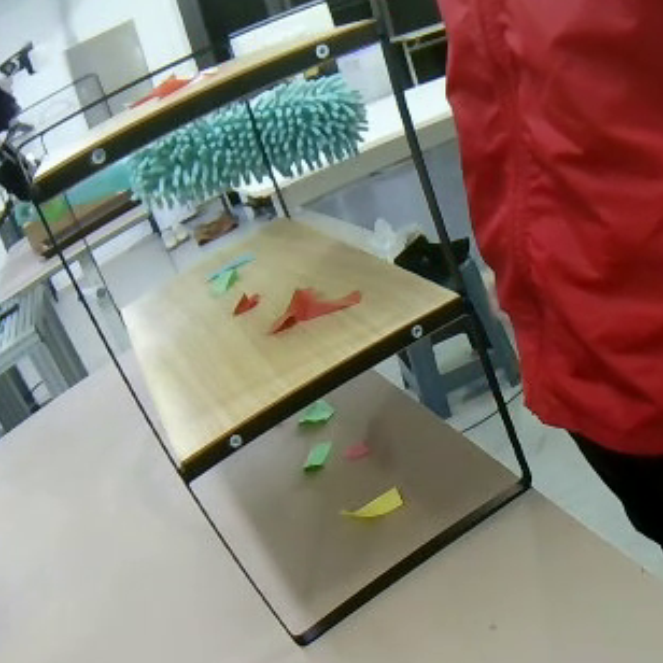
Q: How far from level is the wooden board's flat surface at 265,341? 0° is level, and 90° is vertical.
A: 0°.
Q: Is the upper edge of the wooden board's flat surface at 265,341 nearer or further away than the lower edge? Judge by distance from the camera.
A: Further away.
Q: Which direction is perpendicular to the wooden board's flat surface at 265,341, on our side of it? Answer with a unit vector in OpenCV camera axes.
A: (-0.38, -0.84, -0.38)
